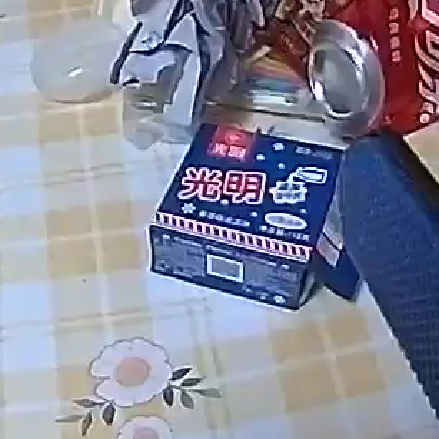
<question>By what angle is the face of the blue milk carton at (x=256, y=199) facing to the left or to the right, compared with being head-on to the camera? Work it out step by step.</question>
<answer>Normal (right, down, forward): (0.00, -0.62, -0.79)
Result: Right by 2 deg</answer>
